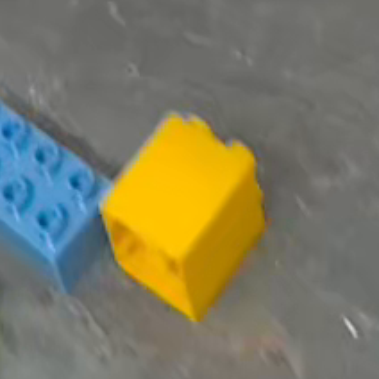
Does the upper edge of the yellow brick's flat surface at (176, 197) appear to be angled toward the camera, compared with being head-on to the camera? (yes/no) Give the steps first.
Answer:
Normal (right, down, forward): (-0.13, -0.56, -0.82)
Result: no
